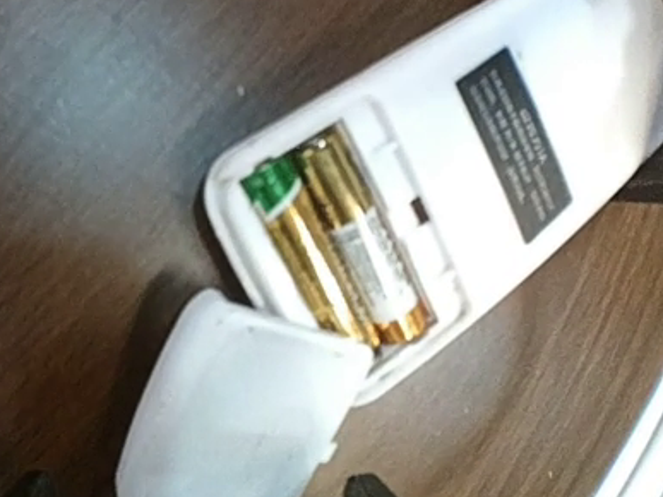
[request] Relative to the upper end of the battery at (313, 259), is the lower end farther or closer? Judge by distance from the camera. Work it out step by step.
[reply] Ends: lower (361, 354); upper (263, 164)
Axis, upper to lower (right, down, forward): x=0.44, y=0.85, z=0.28
Result: farther
